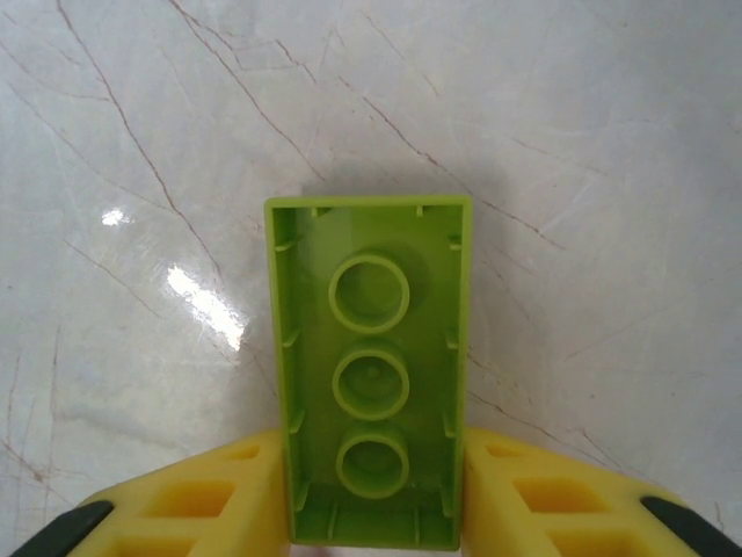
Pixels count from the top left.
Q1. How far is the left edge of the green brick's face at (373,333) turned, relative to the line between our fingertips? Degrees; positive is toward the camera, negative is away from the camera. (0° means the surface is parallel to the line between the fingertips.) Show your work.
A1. Normal (right, down, forward): [-0.11, 0.22, -0.97]
Line between the fingertips: [1.00, -0.01, 0.00]
Result: -6

